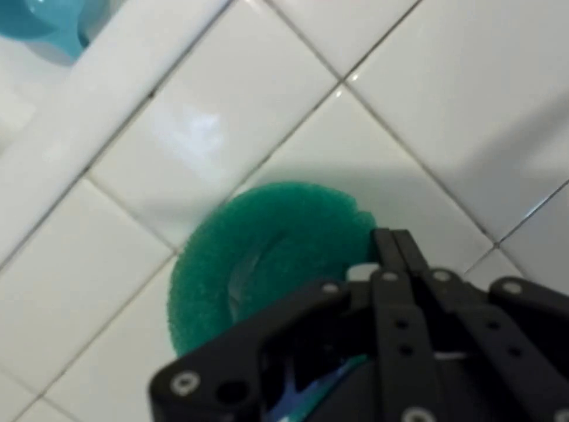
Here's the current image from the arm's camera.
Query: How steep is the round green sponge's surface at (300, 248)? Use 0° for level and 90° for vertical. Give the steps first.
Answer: Normal (right, down, forward): (-0.12, 0.02, -0.99)
Up: (-0.04, 0.25, -0.97)
Result: 14 deg.
